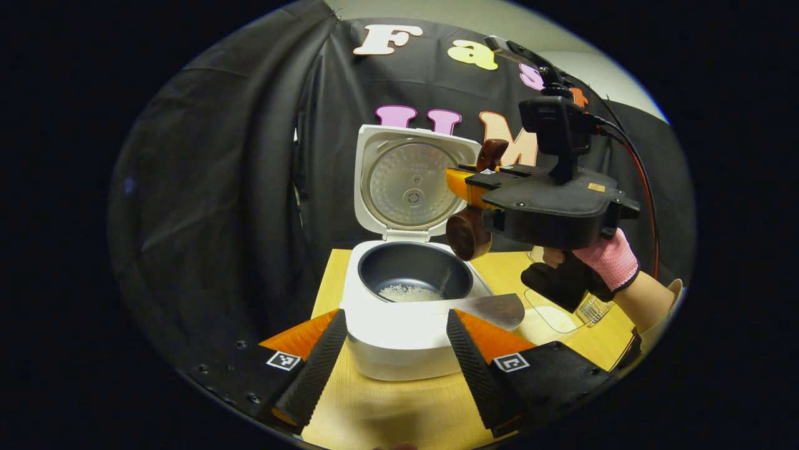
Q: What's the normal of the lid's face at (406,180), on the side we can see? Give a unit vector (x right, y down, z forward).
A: x=0.10, y=0.54, z=-0.83
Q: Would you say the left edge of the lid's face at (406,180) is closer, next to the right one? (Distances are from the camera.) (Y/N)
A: Y
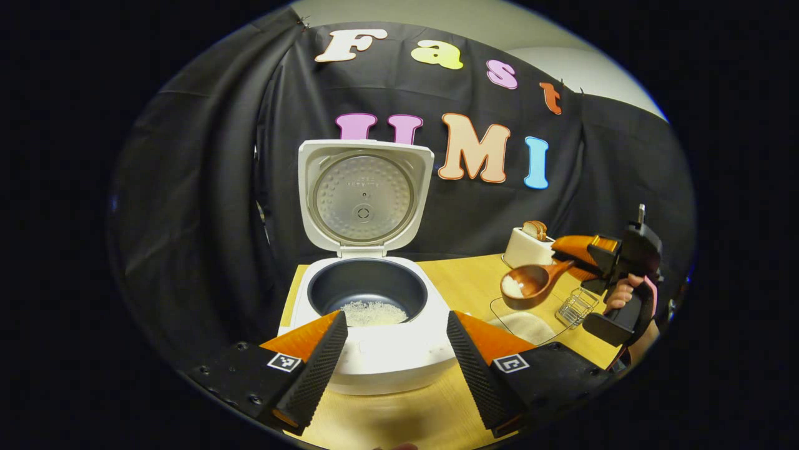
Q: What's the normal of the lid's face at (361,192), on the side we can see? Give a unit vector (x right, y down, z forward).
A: x=0.22, y=0.51, z=-0.83
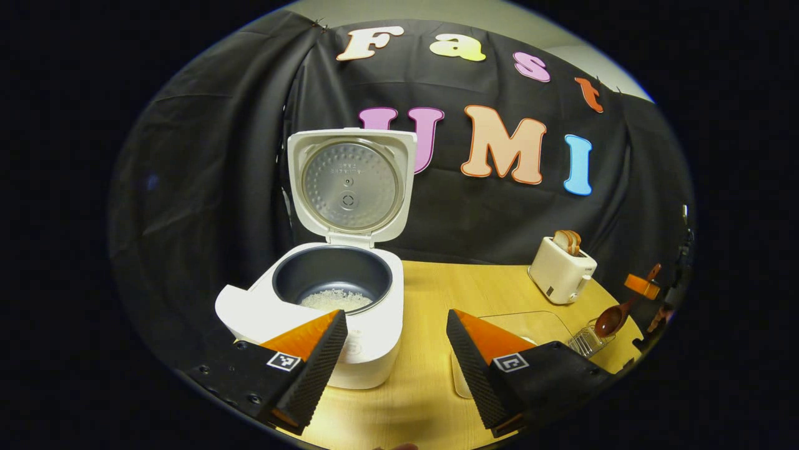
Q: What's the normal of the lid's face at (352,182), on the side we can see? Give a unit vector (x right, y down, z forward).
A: x=-0.06, y=0.52, z=-0.86
